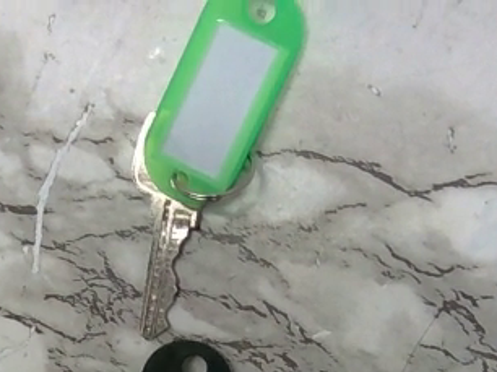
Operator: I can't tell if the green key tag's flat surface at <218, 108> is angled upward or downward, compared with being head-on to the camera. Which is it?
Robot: up
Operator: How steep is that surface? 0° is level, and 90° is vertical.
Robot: 15 degrees
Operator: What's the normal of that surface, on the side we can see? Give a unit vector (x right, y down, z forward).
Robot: x=0.01, y=-0.19, z=-0.98
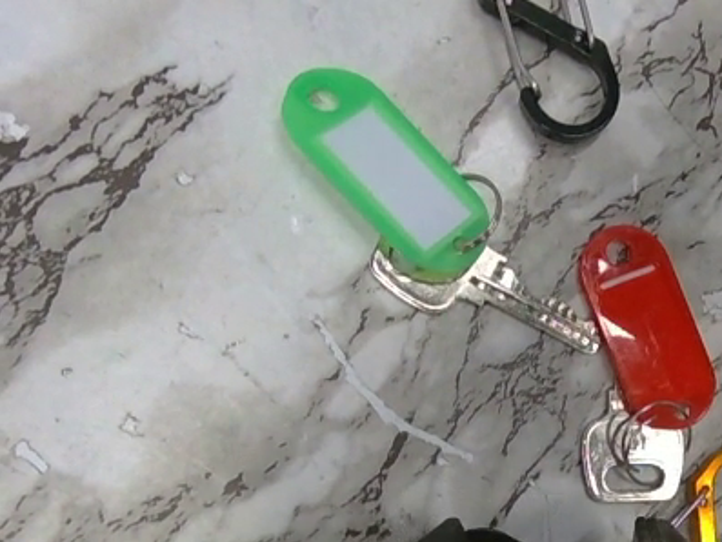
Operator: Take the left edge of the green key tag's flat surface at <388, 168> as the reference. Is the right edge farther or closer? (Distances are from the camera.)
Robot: farther
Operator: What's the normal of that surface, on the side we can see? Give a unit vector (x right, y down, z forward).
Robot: x=0.08, y=-0.40, z=-0.91
